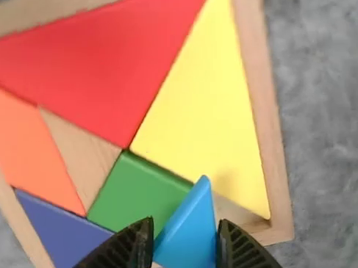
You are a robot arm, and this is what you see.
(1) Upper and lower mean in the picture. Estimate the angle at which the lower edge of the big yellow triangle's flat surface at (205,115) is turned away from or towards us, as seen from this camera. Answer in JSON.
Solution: {"direction": "away", "degrees": 19}
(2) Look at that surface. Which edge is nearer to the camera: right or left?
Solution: Left.
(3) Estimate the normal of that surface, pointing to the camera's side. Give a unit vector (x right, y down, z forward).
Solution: (0.09, 0.36, -0.93)
